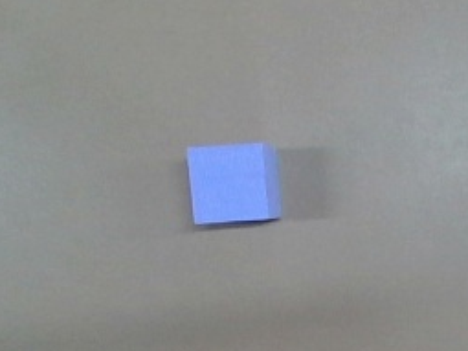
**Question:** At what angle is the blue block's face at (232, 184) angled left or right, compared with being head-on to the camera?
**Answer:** left by 14 degrees

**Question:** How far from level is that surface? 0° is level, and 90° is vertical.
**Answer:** 1 degree

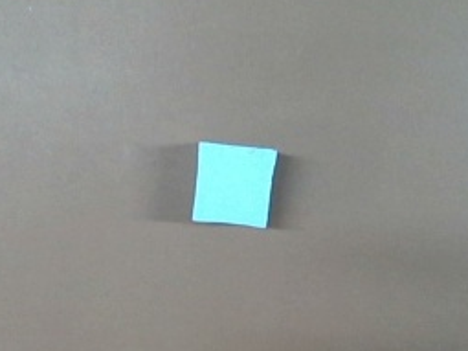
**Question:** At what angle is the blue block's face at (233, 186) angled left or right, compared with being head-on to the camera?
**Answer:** right by 1 degree

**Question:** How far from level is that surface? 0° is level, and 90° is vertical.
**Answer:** 0 degrees

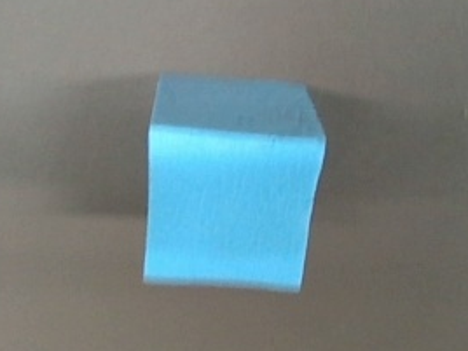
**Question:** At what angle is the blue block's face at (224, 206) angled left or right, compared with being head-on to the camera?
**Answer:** 0 degrees

